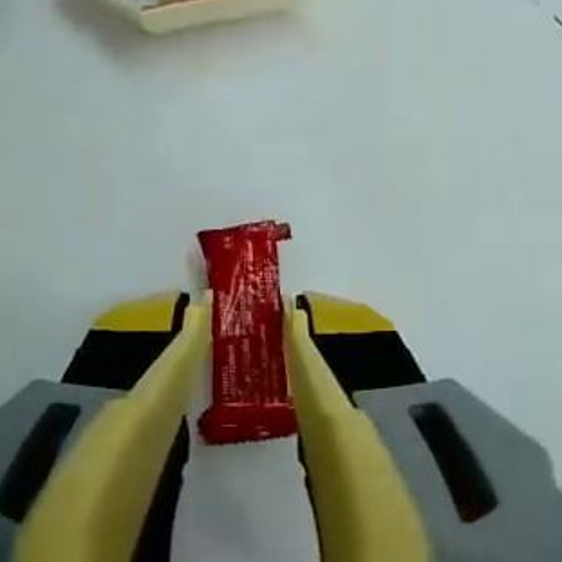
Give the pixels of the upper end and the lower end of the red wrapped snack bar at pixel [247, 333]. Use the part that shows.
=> [241, 222] and [254, 442]
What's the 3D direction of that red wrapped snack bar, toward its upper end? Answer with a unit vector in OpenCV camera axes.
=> (-0.10, -0.93, 0.36)
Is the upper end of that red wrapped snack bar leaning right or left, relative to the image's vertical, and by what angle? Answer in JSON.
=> {"direction": "left", "degrees": 3}
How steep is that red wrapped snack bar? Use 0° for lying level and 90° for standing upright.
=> 8°
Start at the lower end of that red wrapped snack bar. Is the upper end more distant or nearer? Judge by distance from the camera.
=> more distant
